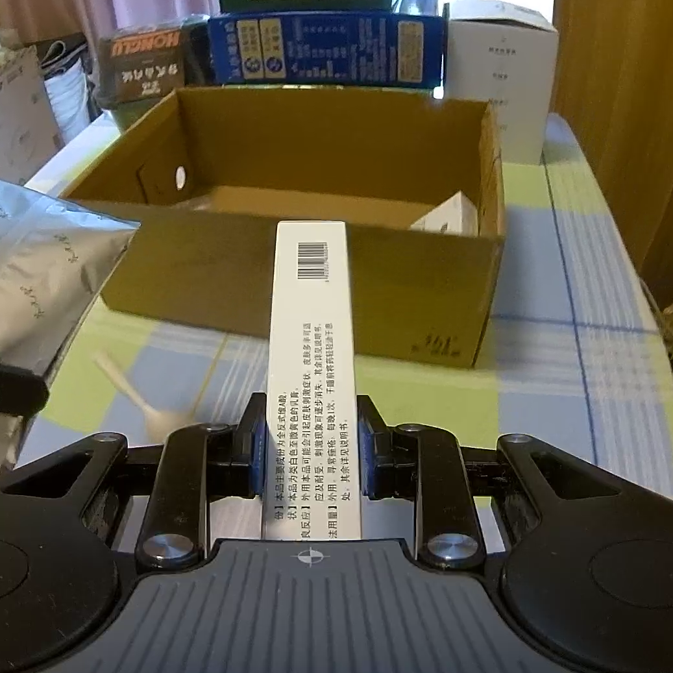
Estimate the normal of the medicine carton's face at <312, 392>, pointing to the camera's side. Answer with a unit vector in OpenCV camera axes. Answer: [0.02, -0.56, -0.83]
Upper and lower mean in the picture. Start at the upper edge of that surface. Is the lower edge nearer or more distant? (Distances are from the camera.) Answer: Nearer.
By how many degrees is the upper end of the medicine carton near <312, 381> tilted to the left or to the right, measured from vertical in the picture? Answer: Left by 1 deg.
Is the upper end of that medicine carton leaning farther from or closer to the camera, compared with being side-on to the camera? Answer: Farther.
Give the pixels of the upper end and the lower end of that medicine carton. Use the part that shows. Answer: <310, 221> and <314, 540>
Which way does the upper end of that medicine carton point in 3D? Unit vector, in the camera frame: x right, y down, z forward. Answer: [-0.04, -0.83, 0.56]
